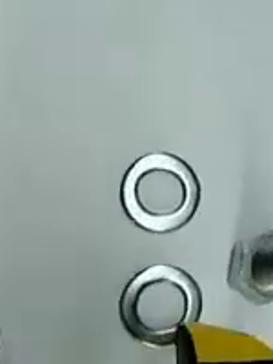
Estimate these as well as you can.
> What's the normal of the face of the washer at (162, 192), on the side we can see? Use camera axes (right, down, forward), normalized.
[0.10, -0.26, -0.96]
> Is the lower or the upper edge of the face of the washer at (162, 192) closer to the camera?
Lower.
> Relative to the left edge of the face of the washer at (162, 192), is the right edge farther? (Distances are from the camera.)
Yes.
